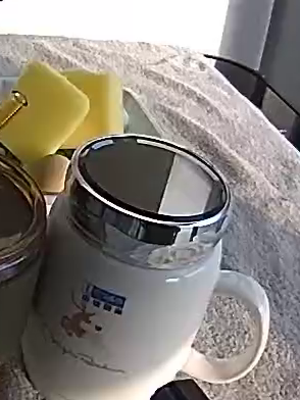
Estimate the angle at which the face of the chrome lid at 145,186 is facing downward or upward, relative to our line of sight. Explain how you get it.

Normal (right, down, forward): x=0.24, y=-0.81, z=-0.53
Result: Upward by 58 deg.

